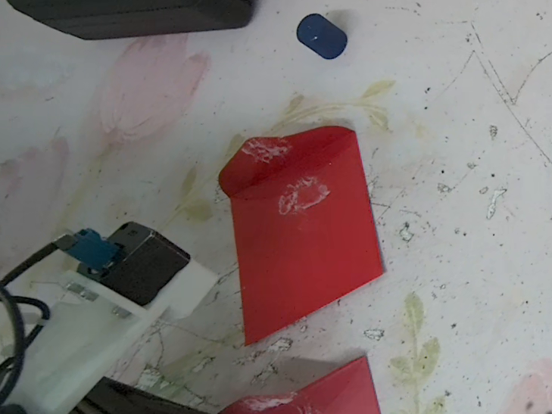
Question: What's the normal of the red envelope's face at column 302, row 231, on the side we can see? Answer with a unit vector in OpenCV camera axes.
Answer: (-0.70, -0.24, -0.67)

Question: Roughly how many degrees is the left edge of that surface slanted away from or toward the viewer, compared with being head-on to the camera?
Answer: 44° away.

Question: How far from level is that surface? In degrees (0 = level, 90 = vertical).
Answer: 1°.

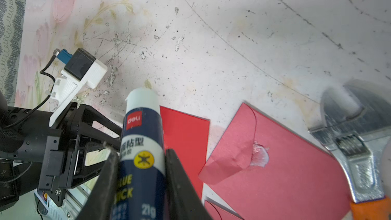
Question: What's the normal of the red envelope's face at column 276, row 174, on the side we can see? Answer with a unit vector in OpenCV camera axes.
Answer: (-0.32, 0.16, -0.93)

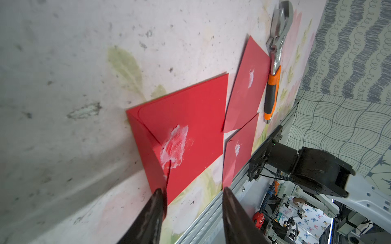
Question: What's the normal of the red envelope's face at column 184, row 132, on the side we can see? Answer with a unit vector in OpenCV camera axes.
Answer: (0.70, 0.34, -0.63)

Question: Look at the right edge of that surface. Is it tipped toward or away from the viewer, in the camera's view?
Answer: Away.

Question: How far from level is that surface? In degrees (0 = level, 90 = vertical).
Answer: 1°.

